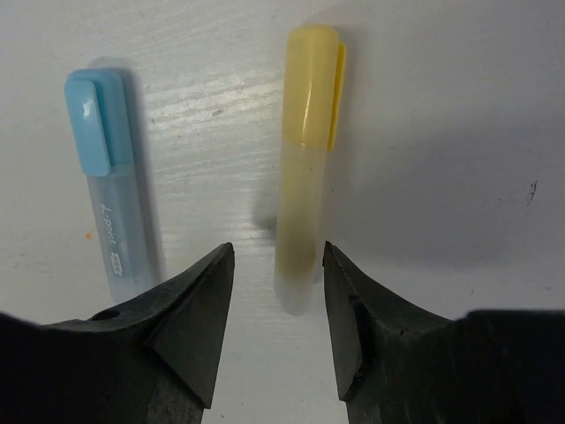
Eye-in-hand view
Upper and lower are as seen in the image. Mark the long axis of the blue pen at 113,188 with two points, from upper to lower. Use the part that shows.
92,69 and 133,299
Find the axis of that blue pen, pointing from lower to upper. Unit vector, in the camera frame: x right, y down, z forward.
x=0.03, y=-0.91, z=-0.41
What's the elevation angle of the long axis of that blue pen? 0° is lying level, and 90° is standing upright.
3 degrees
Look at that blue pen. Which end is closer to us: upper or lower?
the upper end
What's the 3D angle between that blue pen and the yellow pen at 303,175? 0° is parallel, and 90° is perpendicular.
2 degrees
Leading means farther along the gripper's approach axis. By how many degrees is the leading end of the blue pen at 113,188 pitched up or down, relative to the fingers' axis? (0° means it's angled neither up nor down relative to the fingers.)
up by 64 degrees
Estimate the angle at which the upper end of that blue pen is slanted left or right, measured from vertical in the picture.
left by 10 degrees
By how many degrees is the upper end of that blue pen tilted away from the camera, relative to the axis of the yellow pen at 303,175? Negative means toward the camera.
0
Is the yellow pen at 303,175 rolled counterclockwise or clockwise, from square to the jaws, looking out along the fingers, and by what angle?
clockwise by 4 degrees
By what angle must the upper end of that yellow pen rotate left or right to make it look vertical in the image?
turn it left by 5 degrees
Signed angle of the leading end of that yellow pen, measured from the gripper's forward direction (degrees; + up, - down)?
63
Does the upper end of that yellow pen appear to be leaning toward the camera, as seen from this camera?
yep
